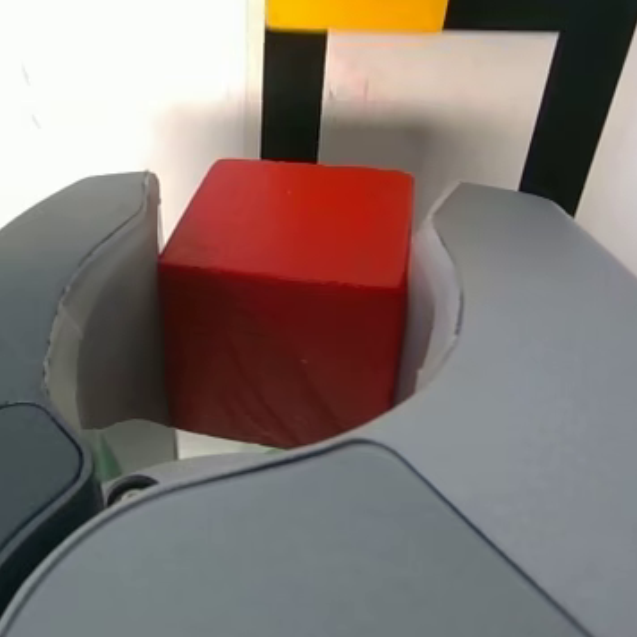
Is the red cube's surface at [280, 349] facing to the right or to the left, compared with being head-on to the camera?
to the left
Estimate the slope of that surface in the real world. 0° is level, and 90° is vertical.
8°
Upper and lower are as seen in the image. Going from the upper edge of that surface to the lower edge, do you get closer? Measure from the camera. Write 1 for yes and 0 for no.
0
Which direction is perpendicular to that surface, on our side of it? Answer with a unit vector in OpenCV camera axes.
(-0.12, 0.54, -0.84)
